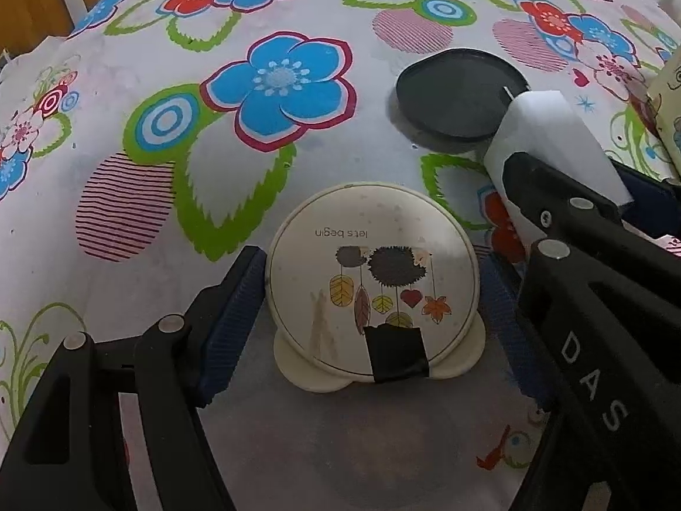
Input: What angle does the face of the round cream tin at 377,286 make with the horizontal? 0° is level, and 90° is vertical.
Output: 1°.
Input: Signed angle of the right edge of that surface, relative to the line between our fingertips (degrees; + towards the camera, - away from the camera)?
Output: -4
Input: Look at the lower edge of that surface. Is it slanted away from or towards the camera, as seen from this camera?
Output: Towards the camera.
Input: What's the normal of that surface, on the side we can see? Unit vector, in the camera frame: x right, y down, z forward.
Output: (0.01, -0.37, -0.93)
